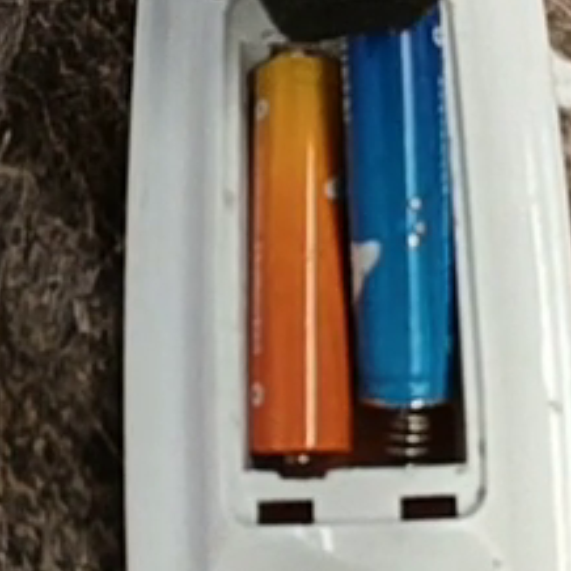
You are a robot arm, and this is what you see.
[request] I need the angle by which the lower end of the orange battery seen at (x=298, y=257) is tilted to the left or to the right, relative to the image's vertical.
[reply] 0 deg
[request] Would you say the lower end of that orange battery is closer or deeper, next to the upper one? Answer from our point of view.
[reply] closer
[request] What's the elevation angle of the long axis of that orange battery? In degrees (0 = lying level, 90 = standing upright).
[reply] 0 deg
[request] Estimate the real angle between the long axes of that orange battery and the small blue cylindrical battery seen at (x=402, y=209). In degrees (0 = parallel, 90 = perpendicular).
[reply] 5 deg
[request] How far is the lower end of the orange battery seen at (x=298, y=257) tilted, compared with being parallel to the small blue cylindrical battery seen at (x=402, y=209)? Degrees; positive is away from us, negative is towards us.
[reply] -5
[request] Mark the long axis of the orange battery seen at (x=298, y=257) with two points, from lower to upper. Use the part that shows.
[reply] (x=299, y=462) and (x=298, y=53)
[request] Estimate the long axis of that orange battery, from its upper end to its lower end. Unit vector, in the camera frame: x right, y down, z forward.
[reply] [0.00, 0.97, -0.22]
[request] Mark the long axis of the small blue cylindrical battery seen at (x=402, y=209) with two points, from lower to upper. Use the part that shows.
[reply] (x=407, y=407) and (x=396, y=12)
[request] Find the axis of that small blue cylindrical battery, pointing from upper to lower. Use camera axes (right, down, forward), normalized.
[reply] [0.01, 0.99, -0.13]
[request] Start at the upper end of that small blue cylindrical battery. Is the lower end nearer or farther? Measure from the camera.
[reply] nearer
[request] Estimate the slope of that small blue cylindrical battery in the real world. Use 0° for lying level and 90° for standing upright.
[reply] 5 deg
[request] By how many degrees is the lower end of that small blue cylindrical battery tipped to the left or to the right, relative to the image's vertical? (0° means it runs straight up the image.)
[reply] to the right by 2 deg
